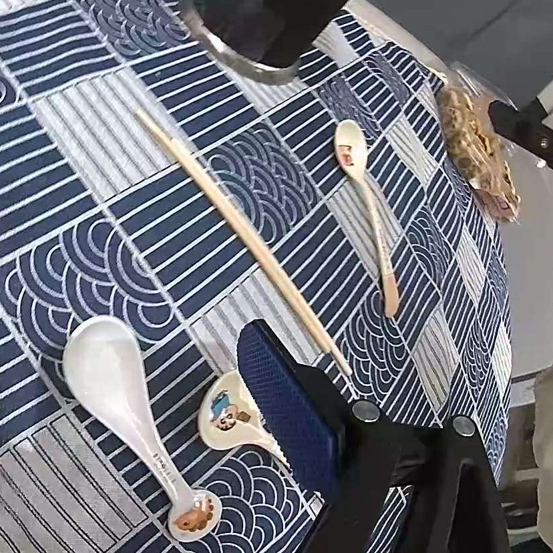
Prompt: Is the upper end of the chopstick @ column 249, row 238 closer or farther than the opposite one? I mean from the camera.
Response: Closer.

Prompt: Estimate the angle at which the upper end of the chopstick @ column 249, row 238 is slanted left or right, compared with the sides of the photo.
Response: 38 degrees left.

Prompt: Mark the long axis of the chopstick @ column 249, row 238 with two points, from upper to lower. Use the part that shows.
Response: column 138, row 106 and column 347, row 376

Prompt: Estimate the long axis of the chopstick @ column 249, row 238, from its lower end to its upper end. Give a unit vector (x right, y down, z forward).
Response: x=-0.60, y=-0.76, z=-0.26

